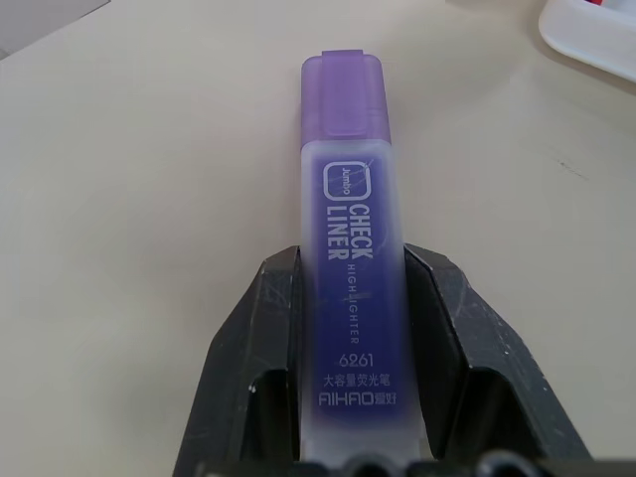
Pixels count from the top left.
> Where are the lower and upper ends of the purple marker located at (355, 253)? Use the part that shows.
(369, 465) and (341, 50)
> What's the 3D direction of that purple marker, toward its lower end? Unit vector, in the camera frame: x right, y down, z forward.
[0.02, 0.91, -0.42]
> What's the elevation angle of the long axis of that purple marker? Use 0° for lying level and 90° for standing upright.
1 degree
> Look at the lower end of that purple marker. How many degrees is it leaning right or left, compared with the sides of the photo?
4 degrees right
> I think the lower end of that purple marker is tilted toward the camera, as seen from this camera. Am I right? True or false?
True
